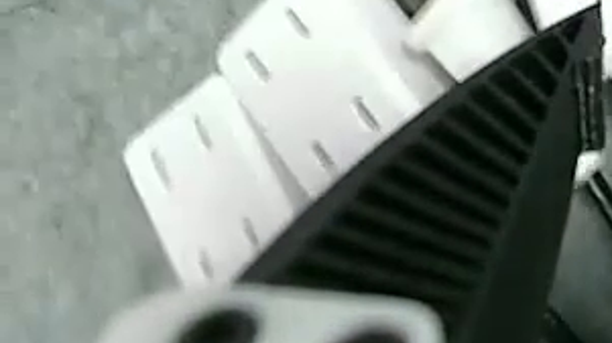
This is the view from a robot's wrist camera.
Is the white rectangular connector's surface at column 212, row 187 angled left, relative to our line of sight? yes
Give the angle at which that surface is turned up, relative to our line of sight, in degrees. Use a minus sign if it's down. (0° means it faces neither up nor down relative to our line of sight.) -14
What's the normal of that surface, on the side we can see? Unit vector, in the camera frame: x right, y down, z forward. x=-0.59, y=0.18, z=-0.78
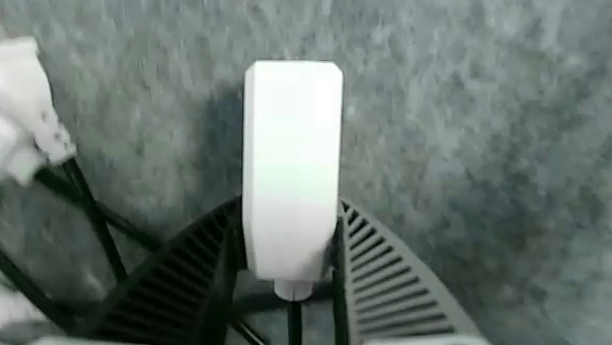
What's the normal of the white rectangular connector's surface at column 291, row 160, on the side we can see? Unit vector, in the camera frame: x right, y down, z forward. x=-0.01, y=0.34, z=-0.94
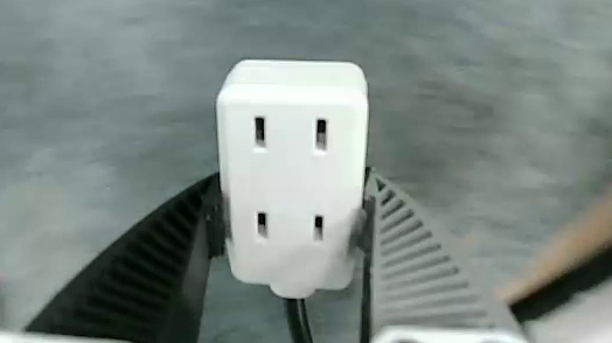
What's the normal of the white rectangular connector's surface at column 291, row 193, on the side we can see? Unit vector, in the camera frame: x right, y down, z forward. x=-0.04, y=0.57, z=-0.82
